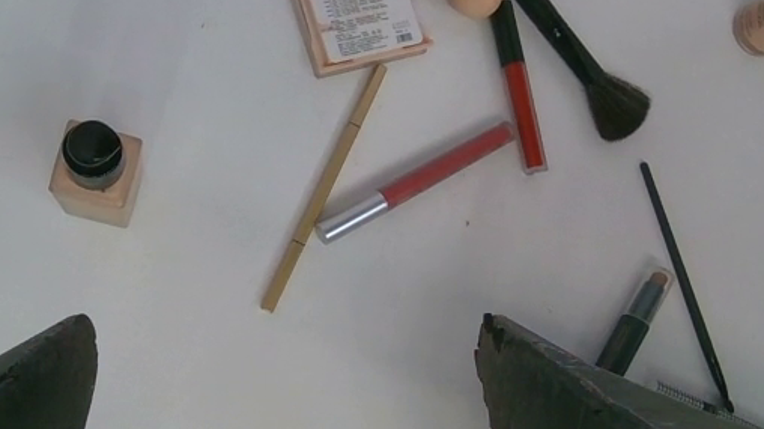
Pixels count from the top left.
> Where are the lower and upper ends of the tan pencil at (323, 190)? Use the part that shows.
(265, 310) and (382, 64)
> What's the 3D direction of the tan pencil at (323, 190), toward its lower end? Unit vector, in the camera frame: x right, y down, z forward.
x=-0.39, y=0.87, z=-0.29
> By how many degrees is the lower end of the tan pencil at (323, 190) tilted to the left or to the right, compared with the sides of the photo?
25 degrees to the left.
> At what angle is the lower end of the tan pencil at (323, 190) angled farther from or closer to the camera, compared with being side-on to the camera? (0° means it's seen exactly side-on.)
18 degrees closer to the camera.
